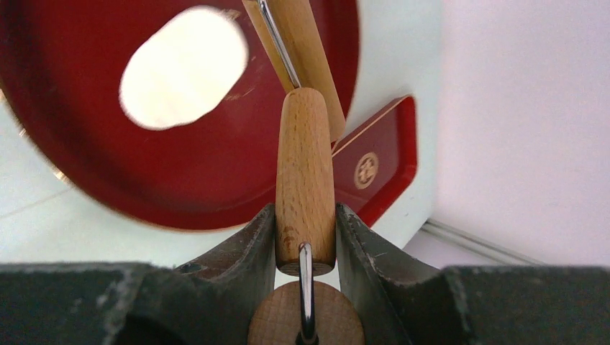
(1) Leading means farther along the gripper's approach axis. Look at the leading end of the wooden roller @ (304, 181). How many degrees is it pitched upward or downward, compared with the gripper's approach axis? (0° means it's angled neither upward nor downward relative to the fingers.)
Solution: up by 8°
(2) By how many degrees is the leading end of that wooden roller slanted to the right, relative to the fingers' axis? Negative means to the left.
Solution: -2
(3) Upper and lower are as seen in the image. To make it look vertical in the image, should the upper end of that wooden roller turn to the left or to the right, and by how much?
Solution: turn it right by 2°
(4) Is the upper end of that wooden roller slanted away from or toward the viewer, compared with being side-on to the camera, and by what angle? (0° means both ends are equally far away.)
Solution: away by 33°
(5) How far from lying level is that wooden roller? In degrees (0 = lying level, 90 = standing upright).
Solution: 38°
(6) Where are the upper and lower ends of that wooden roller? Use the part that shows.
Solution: (300, 88) and (307, 275)
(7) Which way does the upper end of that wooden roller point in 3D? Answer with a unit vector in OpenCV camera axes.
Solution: (-0.03, -0.85, 0.53)
